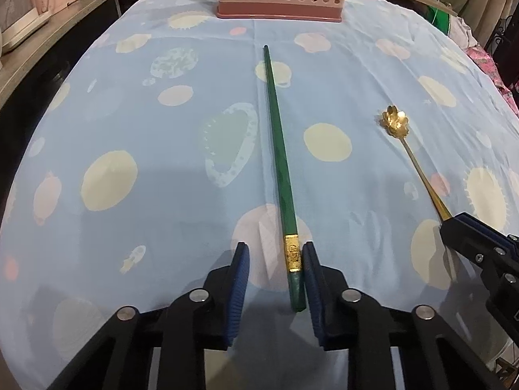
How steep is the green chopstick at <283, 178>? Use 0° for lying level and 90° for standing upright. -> 1 deg
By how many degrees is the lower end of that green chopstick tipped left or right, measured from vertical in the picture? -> 8 deg right
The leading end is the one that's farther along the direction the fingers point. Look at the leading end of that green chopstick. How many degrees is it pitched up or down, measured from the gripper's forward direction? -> 44 deg up
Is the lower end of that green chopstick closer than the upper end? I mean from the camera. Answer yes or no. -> yes
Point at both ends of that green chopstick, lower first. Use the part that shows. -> <299, 312> and <264, 45>
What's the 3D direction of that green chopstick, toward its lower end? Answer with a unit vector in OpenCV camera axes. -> (0.06, 0.88, -0.47)
